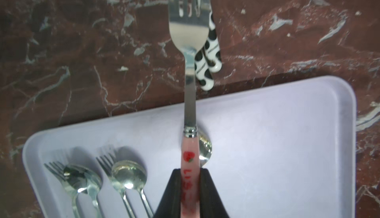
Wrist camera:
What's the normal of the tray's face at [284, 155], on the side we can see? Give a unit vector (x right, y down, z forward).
(-0.01, 0.24, -0.97)
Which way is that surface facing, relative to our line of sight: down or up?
down
